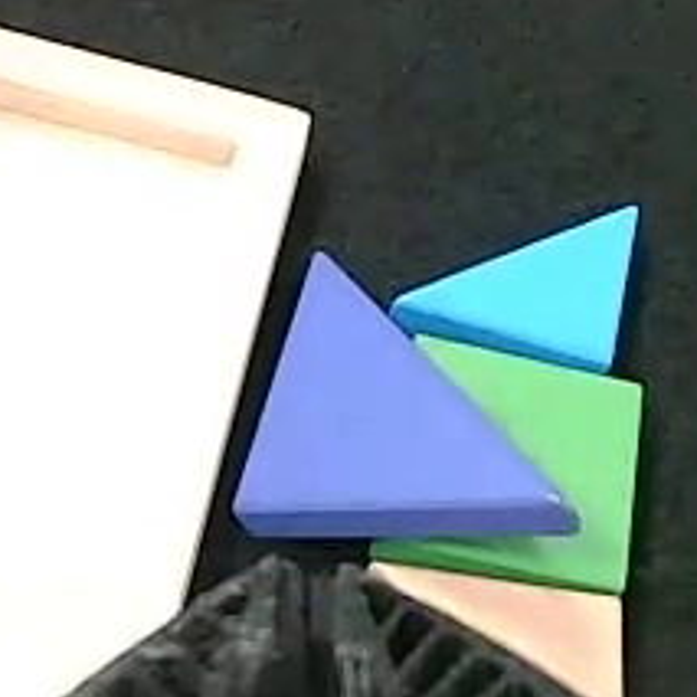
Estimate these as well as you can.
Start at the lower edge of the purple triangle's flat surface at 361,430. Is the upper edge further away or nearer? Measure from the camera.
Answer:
Further away
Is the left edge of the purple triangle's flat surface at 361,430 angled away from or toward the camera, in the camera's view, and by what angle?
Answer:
Away from the camera by 4 deg
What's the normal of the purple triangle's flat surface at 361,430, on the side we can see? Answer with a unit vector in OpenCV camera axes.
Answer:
[-0.07, -0.59, -0.81]
